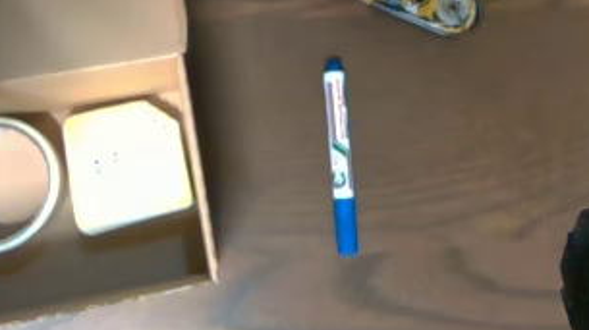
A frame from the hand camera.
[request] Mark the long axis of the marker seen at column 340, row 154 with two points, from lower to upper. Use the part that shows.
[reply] column 348, row 255 and column 332, row 58
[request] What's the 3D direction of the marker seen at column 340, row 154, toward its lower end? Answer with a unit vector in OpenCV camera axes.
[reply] (0.06, 1.00, 0.03)
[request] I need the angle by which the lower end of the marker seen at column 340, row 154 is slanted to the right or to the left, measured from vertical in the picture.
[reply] 5 deg right.
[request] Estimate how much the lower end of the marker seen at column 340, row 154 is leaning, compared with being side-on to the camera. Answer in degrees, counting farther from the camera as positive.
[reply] 1
